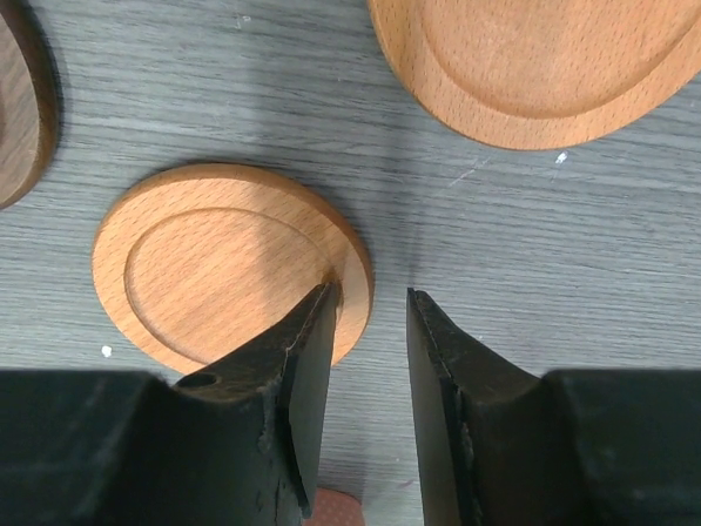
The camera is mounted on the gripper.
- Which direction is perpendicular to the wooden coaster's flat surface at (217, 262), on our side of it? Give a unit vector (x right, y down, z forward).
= (0.00, 0.59, -0.80)
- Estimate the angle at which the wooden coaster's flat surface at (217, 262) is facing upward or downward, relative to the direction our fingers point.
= 16° up
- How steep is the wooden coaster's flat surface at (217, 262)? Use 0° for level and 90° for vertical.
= 2°
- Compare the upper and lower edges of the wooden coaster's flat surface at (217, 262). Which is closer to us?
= upper
